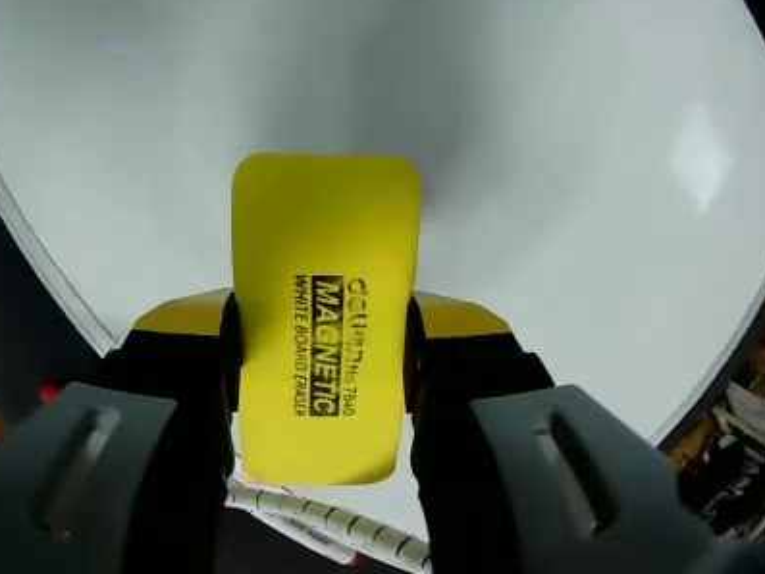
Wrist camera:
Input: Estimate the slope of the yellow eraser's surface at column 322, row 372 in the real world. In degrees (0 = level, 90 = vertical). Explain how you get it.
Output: Normal (right, down, forward): [0.17, 0.25, -0.95]
Up: [0.07, 0.32, -0.95]
Result: 7°
